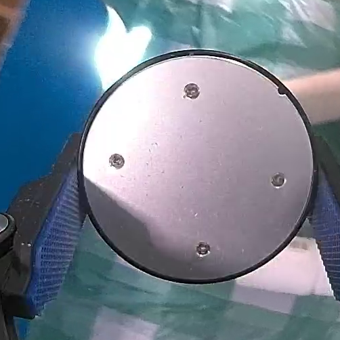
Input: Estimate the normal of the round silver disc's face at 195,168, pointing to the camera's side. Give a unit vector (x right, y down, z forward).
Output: x=-0.08, y=0.10, z=-0.99
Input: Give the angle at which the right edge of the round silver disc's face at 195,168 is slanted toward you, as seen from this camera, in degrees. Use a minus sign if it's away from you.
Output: 1
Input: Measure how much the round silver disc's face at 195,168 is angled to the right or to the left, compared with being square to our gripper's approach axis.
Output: Left by 1 deg
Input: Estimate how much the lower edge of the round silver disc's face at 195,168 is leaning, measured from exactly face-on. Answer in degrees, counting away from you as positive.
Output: 5
